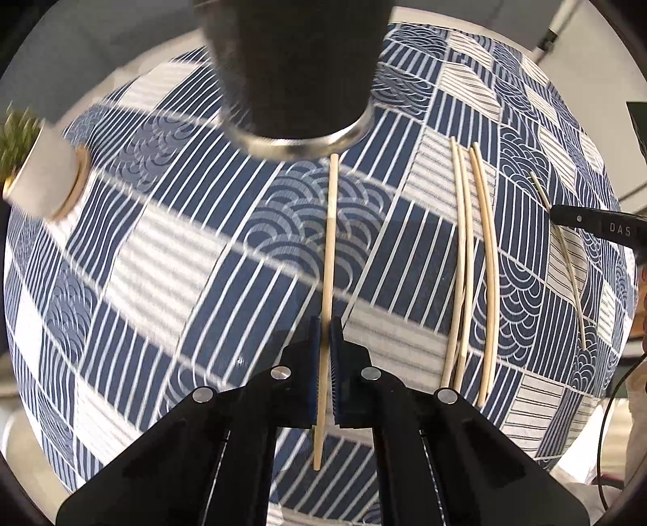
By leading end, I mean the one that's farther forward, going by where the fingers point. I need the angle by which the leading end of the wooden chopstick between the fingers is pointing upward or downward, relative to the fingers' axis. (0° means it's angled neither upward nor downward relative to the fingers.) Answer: 62 degrees upward.
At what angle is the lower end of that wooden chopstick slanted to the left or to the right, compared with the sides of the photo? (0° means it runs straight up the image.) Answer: 3 degrees to the left.
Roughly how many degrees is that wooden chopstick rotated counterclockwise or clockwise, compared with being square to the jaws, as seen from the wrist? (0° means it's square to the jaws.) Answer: 3 degrees clockwise.
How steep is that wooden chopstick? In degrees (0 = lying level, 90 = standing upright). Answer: 0 degrees.
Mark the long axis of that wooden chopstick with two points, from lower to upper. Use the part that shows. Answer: 317,470 and 333,153
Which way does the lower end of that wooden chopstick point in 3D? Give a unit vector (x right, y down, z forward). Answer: [-0.05, 0.97, -0.22]
